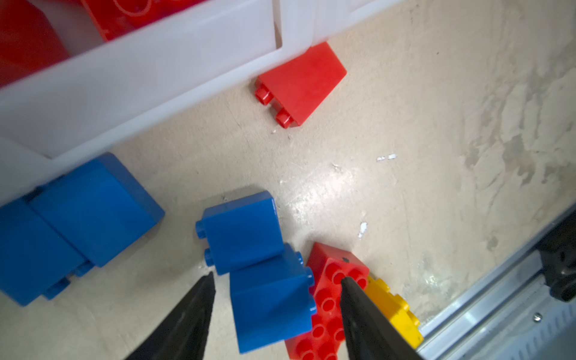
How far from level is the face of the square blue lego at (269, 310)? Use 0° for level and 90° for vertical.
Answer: 1°.
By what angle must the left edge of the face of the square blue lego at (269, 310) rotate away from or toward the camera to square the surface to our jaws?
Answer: Turn it 12° away from the camera.
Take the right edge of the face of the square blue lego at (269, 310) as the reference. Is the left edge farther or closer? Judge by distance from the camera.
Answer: Closer.
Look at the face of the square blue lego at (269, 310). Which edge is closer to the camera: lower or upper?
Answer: Upper.
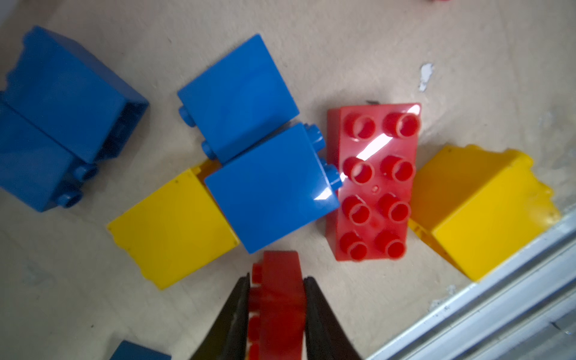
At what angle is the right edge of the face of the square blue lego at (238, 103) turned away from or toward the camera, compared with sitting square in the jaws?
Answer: 0°.
